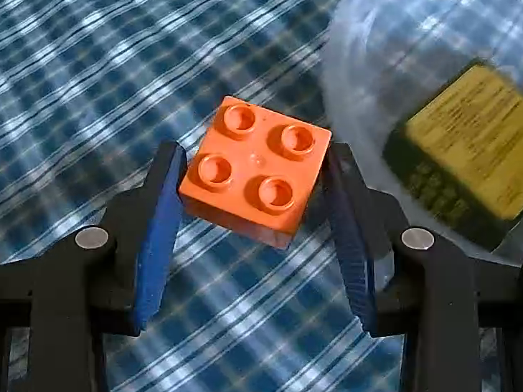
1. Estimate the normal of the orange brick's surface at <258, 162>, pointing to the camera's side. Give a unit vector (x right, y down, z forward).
x=0.08, y=-0.21, z=-0.97
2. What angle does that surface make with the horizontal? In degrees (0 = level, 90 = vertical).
14°
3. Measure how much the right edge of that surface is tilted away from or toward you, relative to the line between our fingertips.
away by 3°
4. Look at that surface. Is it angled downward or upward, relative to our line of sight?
up
